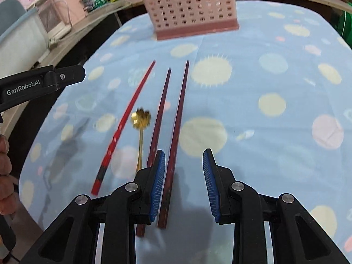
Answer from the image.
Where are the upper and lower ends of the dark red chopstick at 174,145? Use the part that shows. 188,60 and 161,228
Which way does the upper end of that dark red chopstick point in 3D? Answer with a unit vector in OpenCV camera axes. [0.14, -0.86, 0.49]
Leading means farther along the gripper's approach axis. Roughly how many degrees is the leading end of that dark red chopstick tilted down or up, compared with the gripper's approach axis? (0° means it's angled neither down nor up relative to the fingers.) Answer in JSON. {"direction": "up", "degrees": 39}
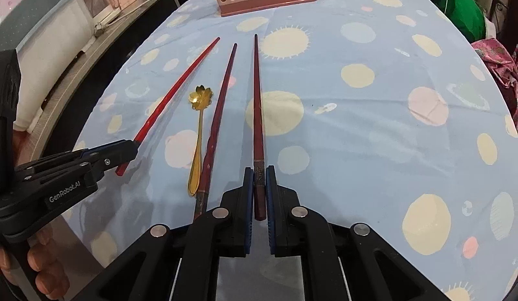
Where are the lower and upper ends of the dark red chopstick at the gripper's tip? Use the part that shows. 261,221 and 255,34
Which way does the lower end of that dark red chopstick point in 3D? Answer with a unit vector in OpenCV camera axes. [0.02, 0.79, -0.62]
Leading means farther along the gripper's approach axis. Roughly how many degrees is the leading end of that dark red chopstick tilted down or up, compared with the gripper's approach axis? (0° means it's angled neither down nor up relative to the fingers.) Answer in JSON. {"direction": "up", "degrees": 30}
